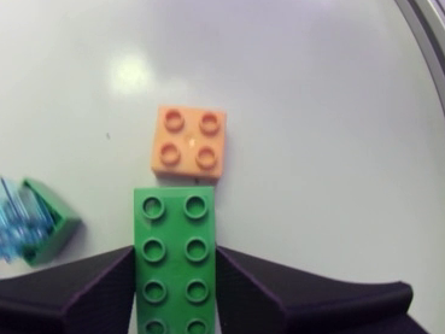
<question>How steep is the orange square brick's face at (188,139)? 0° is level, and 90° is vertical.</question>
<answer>0°</answer>
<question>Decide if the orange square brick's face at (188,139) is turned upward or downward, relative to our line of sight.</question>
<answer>up</answer>
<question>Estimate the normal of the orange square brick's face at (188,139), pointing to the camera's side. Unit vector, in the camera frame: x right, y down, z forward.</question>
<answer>x=0.12, y=-0.21, z=-0.97</answer>
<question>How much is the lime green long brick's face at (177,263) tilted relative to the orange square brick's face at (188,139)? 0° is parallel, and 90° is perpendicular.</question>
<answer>1°</answer>
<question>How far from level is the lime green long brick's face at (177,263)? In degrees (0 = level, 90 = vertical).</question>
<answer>1°</answer>
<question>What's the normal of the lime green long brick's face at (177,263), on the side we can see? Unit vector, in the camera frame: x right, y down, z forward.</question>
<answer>x=0.13, y=-0.22, z=-0.97</answer>
